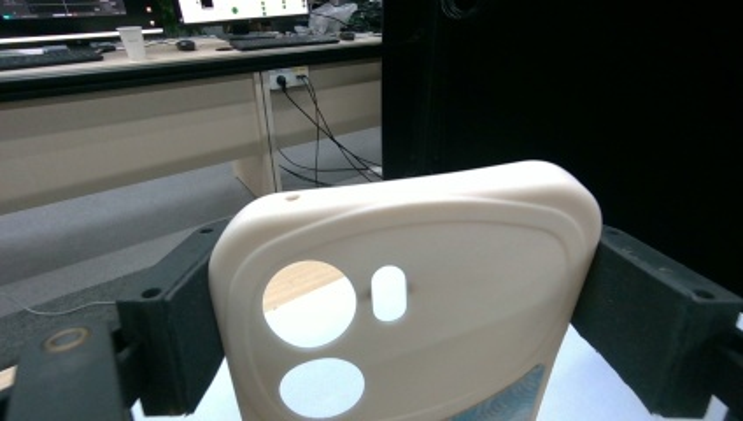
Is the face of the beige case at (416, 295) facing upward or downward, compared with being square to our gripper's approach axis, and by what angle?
4° down
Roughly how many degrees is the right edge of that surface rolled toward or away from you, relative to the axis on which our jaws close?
8° away
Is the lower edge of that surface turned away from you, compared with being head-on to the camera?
yep
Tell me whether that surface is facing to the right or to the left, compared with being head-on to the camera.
right
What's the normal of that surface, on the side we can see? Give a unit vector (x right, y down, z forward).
(0.14, 0.36, -0.92)
